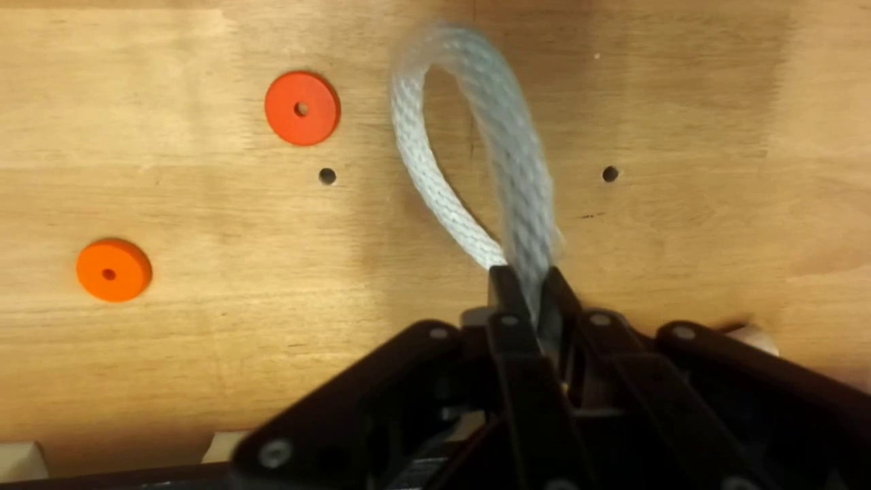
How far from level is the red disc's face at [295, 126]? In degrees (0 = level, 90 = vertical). 1 degree.
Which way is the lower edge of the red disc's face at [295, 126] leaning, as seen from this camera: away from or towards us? Away.
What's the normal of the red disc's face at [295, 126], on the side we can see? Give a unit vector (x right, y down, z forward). [0.02, 0.36, -0.93]
